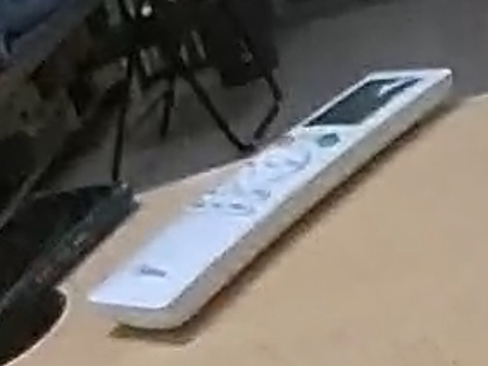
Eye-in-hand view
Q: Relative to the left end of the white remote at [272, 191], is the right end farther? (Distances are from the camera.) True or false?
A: True
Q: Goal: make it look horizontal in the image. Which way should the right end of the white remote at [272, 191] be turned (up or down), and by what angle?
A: Turn it down by 39°
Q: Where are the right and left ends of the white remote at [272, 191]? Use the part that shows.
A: [443, 60] and [111, 333]
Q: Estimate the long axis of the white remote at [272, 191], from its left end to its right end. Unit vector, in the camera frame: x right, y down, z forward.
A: x=0.63, y=-0.48, z=0.61
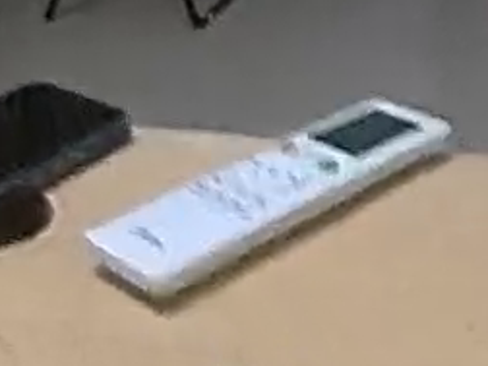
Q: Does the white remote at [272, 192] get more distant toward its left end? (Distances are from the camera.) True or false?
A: False
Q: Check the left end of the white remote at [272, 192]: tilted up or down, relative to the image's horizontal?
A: Down
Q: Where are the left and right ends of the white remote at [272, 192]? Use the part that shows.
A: [107, 282] and [439, 104]
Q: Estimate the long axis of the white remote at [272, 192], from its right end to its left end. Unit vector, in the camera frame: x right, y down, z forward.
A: x=-0.70, y=0.35, z=-0.63
